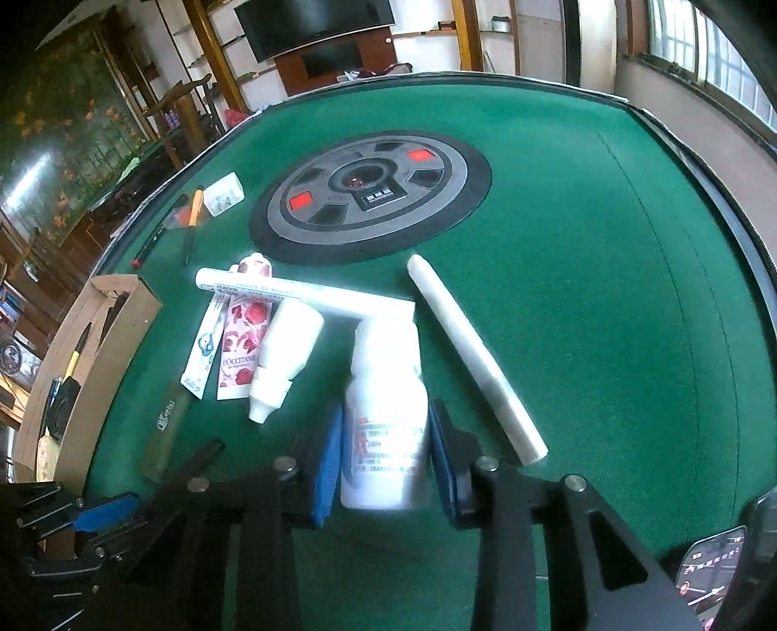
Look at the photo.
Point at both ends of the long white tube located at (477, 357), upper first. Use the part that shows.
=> (411, 257) and (537, 461)
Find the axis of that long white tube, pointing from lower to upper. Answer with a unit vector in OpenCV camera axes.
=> (-0.37, -0.72, 0.59)
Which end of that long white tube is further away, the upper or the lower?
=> upper
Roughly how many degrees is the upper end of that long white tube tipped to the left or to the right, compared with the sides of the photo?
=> 32° left
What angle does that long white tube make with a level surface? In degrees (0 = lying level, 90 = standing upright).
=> 0°
